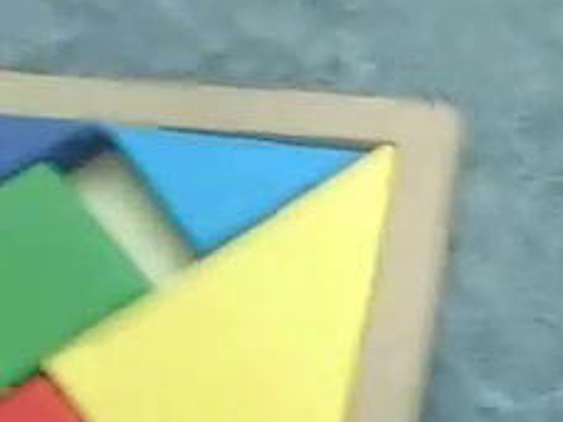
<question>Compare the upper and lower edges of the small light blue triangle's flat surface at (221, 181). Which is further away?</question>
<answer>The upper edge</answer>
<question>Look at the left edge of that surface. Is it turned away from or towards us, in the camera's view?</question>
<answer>Away from us</answer>
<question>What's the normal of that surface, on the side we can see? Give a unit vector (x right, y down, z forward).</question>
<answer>x=-0.24, y=-0.50, z=-0.84</answer>
